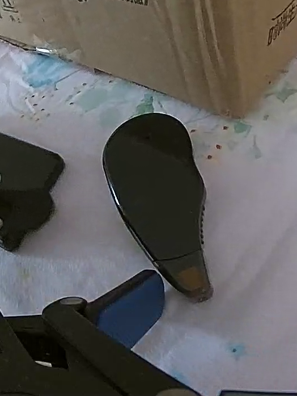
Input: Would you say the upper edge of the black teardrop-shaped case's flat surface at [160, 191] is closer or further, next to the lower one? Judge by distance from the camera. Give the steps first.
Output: Normal (right, down, forward): x=-0.22, y=-0.52, z=-0.82
Result: further
